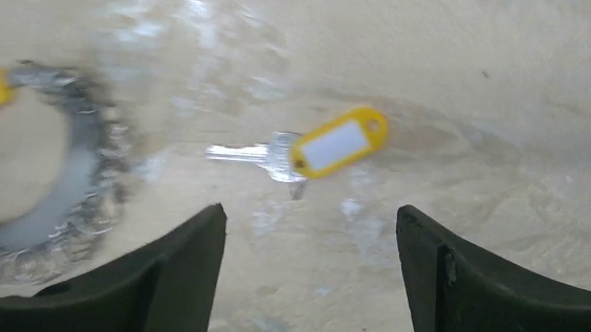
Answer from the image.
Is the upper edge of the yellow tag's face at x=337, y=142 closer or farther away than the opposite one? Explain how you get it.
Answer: Normal (right, down, forward): x=-0.20, y=0.33, z=-0.92
Result: closer
